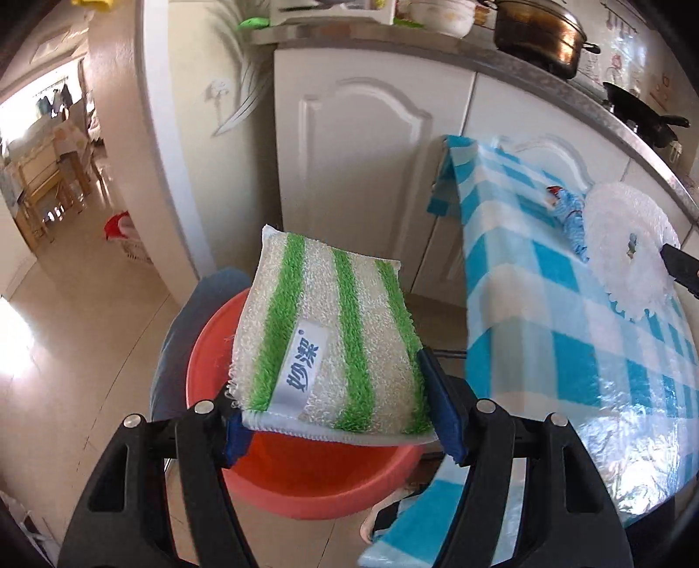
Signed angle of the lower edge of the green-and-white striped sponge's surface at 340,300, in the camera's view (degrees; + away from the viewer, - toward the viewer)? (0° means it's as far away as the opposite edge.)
-50
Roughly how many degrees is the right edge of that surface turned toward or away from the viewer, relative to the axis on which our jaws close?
19° away
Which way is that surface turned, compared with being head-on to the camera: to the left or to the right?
right
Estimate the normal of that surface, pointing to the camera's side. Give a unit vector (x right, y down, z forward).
[0.35, -0.76, -0.54]
